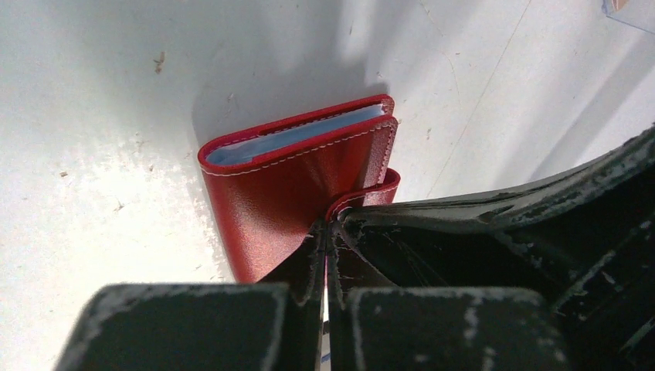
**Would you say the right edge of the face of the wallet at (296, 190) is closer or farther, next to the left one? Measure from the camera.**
farther

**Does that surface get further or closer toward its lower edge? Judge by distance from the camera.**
further

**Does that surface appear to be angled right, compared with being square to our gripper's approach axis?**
yes

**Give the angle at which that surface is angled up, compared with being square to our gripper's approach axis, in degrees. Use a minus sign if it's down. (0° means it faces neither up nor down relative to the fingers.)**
9

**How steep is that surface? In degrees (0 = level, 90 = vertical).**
7 degrees

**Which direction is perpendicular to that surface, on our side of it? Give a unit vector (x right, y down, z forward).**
[0.51, 0.55, -0.66]

